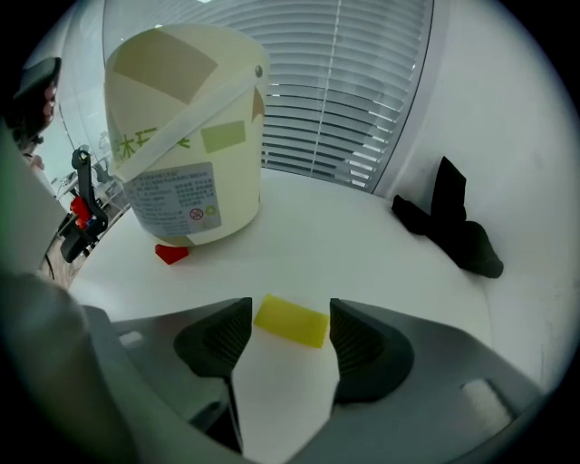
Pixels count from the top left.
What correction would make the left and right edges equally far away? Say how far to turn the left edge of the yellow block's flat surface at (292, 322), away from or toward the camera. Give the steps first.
Normal (right, down, forward): (0.06, -0.54, -0.84)
Result: turn it 4° away from the camera
